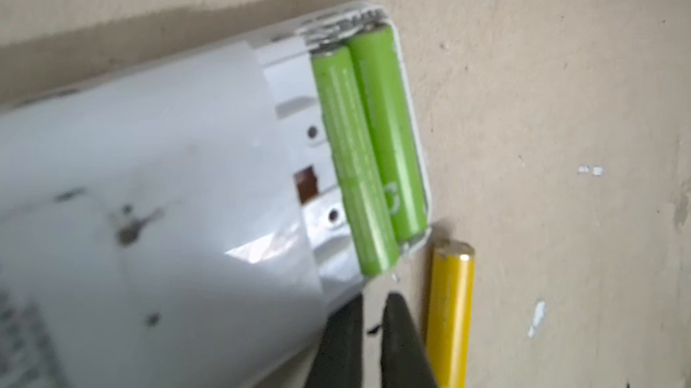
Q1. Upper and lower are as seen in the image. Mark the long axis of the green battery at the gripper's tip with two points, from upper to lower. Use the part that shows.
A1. (327, 51) and (382, 272)

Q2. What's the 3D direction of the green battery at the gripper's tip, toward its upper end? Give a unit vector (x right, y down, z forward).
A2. [-0.26, -0.91, -0.33]

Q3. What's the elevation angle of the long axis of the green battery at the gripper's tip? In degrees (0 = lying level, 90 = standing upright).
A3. 5°

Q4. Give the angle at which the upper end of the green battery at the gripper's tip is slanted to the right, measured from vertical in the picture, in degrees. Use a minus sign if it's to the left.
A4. -14

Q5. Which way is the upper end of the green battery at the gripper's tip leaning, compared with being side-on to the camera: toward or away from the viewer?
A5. toward

